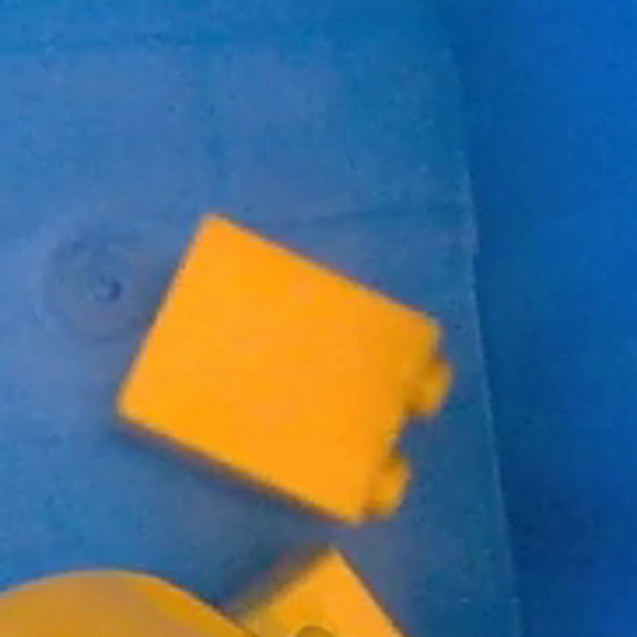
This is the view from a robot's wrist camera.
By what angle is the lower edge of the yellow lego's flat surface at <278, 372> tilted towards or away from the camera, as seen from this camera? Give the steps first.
Normal (right, down, forward): [0.19, -0.15, -0.97]
Result: 6° towards the camera

